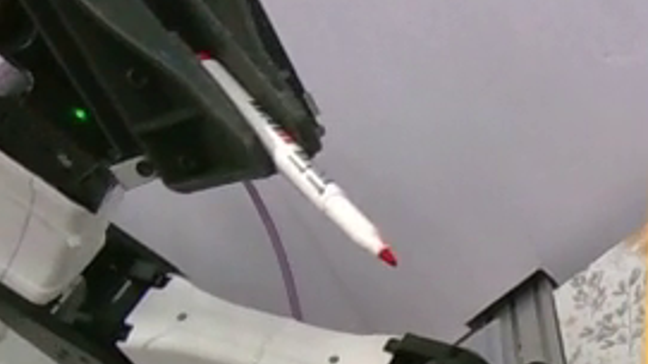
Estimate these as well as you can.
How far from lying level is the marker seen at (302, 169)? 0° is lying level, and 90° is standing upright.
30°
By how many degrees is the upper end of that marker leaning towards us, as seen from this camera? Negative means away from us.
-49
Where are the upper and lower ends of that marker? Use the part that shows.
(200, 55) and (391, 268)
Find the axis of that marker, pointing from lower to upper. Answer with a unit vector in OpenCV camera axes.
x=-0.44, y=-0.51, z=0.74
